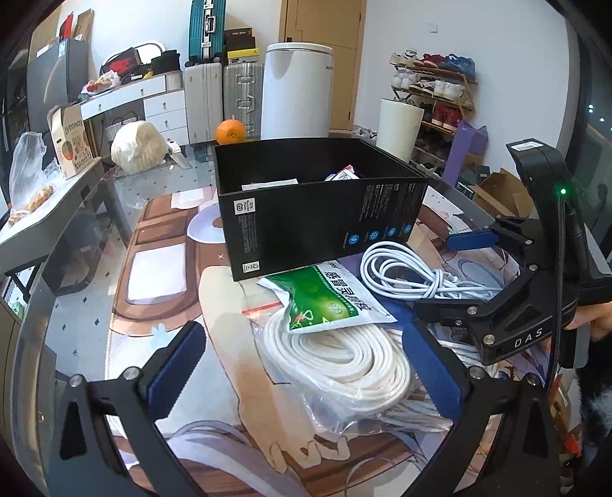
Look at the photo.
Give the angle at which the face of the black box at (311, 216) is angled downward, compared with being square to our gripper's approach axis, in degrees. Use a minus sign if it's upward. 28
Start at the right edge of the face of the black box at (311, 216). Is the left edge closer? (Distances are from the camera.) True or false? true
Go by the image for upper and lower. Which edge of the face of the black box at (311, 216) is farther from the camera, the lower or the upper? the lower edge
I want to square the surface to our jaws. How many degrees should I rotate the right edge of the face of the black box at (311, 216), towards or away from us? turn it 21° towards us
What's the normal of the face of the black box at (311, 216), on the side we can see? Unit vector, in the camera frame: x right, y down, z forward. (0.37, 0.63, -0.69)
